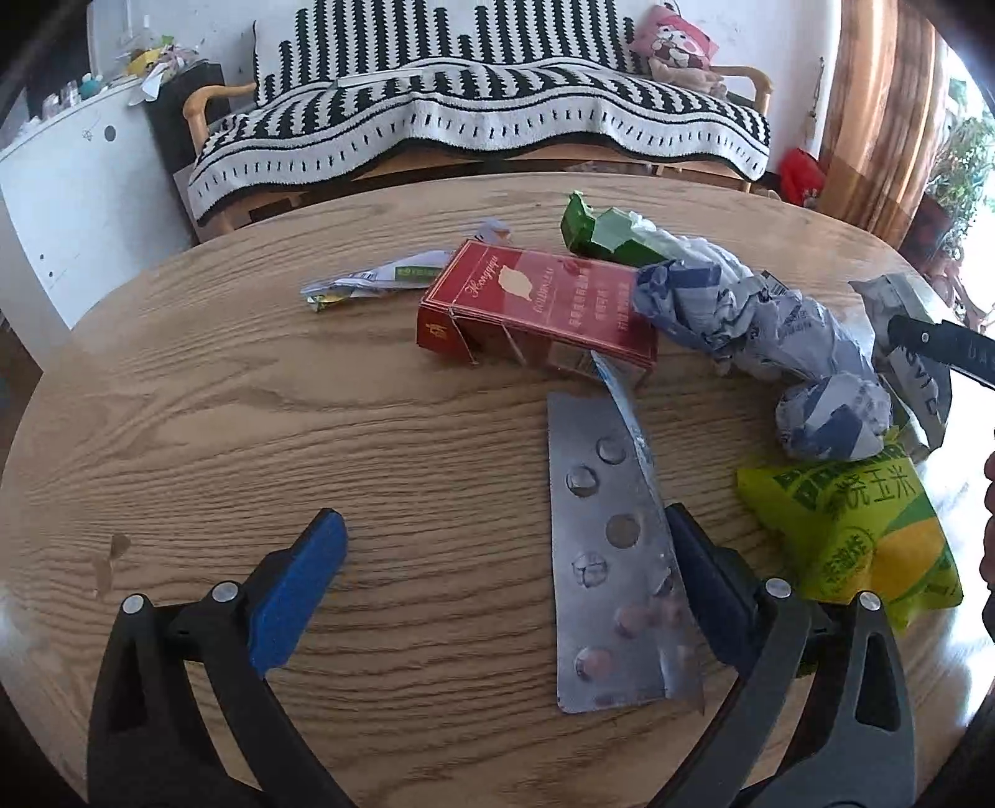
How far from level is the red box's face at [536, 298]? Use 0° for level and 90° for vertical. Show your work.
Normal (right, down, forward): x=0.03, y=-0.54, z=-0.84
Up: x=-0.01, y=-0.58, z=-0.82
Result: 3°

